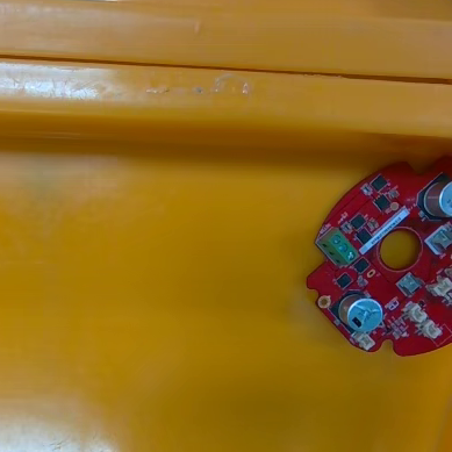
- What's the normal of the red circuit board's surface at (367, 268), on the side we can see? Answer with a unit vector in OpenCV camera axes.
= (0.03, -0.05, -1.00)
